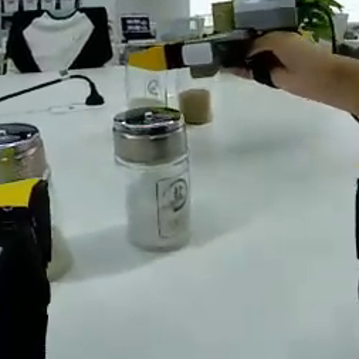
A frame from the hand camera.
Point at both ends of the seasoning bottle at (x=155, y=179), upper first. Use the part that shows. (x=149, y=106) and (x=163, y=250)
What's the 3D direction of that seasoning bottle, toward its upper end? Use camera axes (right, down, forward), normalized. x=-0.05, y=-0.91, z=-0.41
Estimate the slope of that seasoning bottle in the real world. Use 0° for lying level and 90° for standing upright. 86°
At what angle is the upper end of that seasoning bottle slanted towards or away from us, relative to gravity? 4° away from us
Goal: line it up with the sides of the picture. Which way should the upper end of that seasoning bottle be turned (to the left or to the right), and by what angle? turn it 5° to the right
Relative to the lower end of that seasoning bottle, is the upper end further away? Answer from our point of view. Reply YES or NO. NO
